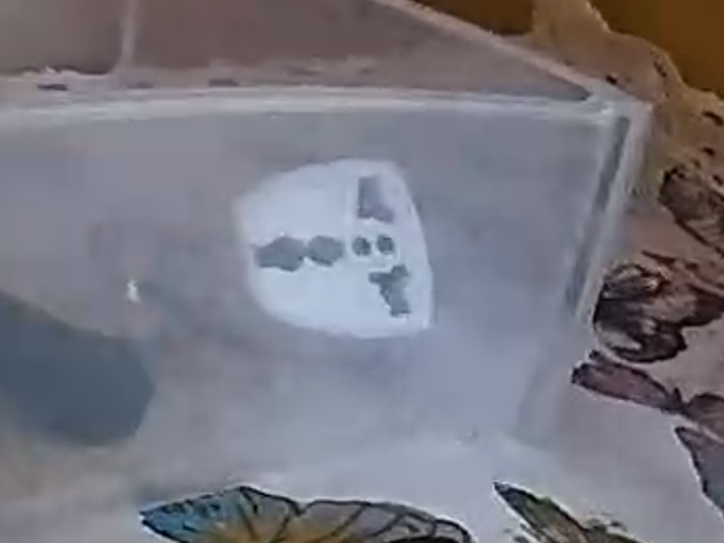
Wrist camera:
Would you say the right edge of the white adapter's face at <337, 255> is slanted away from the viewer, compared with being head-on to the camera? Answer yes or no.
Yes

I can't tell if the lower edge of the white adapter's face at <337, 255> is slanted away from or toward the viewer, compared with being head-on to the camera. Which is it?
Away

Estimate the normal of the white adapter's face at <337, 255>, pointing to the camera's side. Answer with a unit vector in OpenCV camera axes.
(0.62, 0.51, -0.60)

